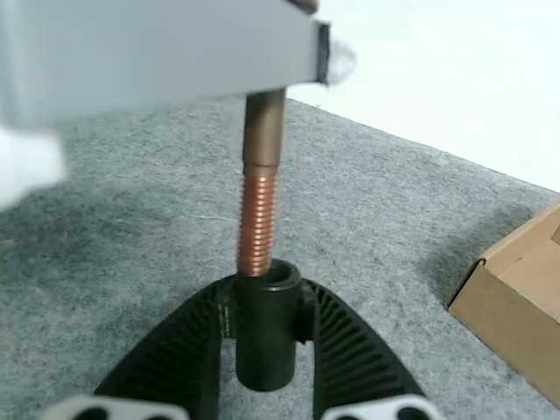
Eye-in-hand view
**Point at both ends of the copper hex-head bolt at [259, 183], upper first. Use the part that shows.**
[266, 87] and [253, 276]

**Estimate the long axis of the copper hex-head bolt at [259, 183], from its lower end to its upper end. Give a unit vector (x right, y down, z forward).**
(0.08, -0.93, -0.35)

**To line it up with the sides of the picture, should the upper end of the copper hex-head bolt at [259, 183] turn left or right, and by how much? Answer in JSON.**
{"turn": "left", "degrees": 4}

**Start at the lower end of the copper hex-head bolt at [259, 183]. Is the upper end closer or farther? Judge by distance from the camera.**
closer

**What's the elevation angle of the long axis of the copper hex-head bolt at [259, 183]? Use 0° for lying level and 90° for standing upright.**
71°

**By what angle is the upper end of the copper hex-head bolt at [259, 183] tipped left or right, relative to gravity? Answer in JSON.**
{"direction": "left", "degrees": 3}

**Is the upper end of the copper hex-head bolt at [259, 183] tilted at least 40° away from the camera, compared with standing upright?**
no

